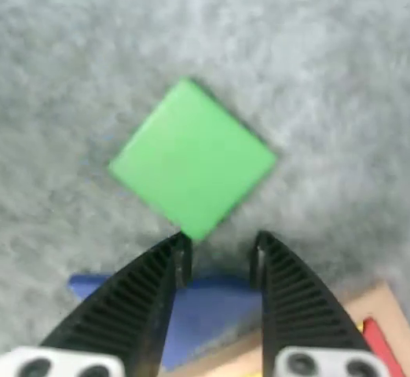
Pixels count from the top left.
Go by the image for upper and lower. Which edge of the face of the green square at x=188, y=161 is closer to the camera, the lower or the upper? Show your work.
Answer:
Normal (right, down, forward): (0.01, 0.33, -0.94)
Result: The upper edge.
